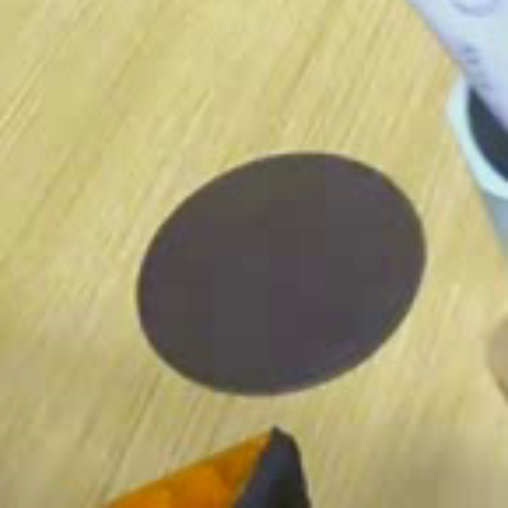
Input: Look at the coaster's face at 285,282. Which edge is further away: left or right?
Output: Left.
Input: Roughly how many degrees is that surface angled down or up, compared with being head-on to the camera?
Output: 32° up.
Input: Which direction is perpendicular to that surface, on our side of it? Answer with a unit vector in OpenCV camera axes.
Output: x=-0.37, y=-0.52, z=-0.77
